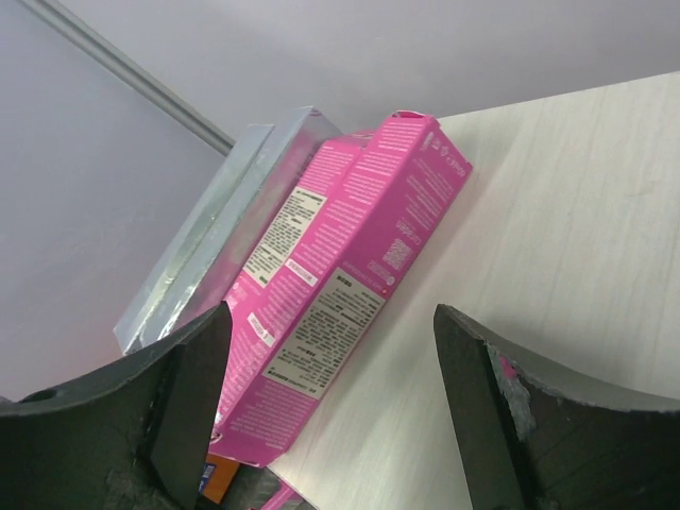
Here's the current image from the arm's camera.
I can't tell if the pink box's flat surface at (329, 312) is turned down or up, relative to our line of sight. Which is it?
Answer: down
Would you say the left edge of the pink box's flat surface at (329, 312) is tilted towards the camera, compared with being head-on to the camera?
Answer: yep
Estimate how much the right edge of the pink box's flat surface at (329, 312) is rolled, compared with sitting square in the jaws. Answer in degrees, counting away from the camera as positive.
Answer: 29
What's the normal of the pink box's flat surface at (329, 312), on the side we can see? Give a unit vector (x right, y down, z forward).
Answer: [0.49, 0.27, -0.83]
